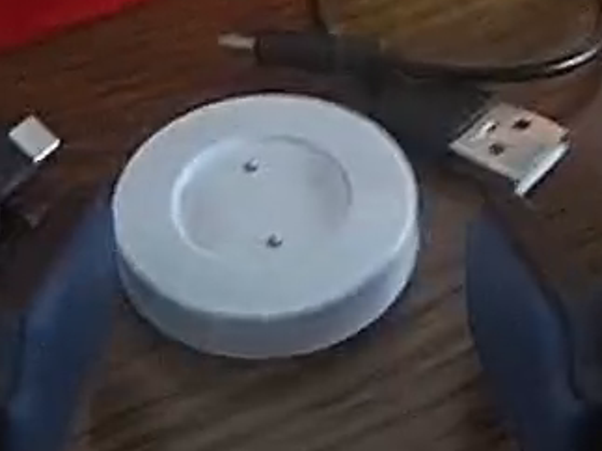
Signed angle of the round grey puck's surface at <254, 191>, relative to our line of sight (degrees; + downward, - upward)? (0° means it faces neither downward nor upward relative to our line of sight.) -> -37
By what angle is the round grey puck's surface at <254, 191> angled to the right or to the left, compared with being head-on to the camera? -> To the left by 5 degrees.
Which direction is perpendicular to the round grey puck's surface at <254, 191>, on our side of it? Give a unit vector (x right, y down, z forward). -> x=-0.04, y=-0.57, z=-0.82
